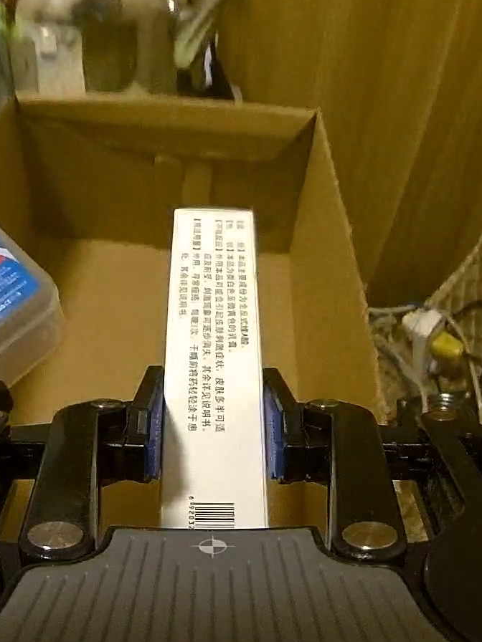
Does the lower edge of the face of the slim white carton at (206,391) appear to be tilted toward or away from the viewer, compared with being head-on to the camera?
Toward
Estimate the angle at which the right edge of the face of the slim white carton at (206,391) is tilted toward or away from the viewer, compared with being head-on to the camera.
1° away
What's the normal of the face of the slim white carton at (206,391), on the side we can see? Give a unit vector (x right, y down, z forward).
[0.08, -0.50, -0.86]
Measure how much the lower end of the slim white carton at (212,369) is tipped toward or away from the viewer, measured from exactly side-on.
27° toward
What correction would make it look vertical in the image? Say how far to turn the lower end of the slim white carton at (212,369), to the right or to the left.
Turn it 1° left
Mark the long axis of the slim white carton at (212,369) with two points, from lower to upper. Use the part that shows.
(215,529) and (210,207)
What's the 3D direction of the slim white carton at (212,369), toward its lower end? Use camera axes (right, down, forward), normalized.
[0.04, 0.87, -0.50]
